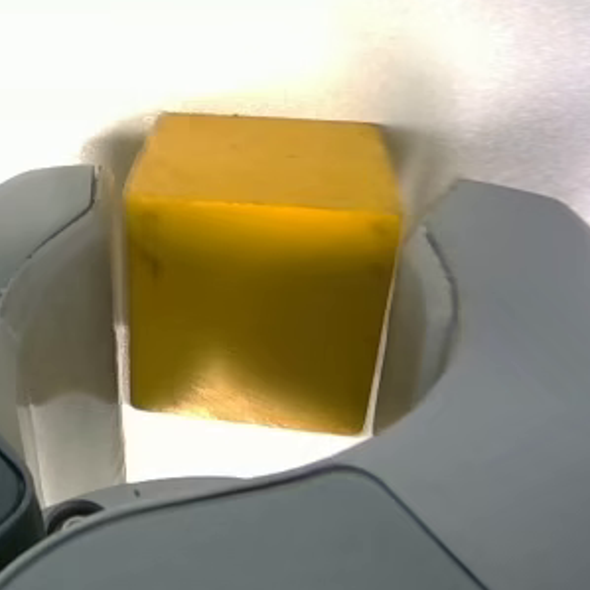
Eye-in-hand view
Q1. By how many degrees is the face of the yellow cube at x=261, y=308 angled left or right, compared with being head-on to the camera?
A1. Left by 3 degrees

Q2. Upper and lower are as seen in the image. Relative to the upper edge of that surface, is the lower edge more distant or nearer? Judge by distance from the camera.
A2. More distant

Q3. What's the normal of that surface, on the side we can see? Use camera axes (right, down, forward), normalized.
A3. [-0.01, 0.45, -0.89]

